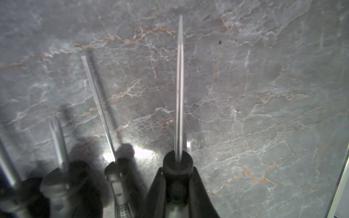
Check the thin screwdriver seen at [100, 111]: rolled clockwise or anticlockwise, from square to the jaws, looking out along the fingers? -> Anticlockwise.
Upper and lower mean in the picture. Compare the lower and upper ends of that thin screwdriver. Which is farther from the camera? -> Lower.
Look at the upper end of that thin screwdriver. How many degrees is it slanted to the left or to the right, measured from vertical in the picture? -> 17 degrees left.
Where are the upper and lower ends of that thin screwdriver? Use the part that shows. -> [83, 55] and [116, 162]
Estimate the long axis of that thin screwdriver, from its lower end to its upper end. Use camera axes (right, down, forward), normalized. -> x=-0.14, y=-0.94, z=-0.30
